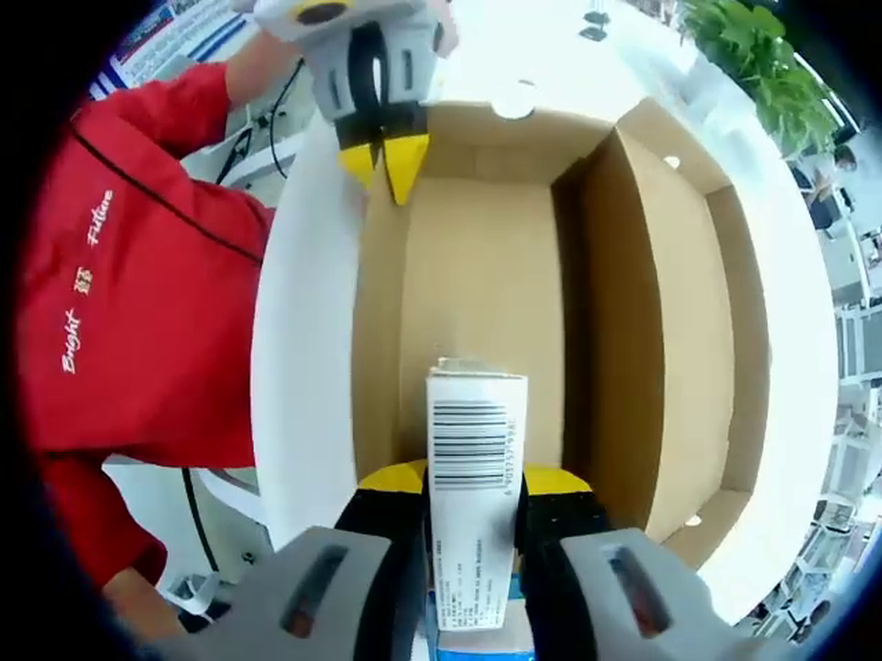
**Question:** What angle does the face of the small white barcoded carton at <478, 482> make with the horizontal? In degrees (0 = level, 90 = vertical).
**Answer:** 5°

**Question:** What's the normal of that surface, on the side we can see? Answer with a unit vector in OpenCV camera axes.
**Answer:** x=-0.01, y=-0.08, z=-1.00

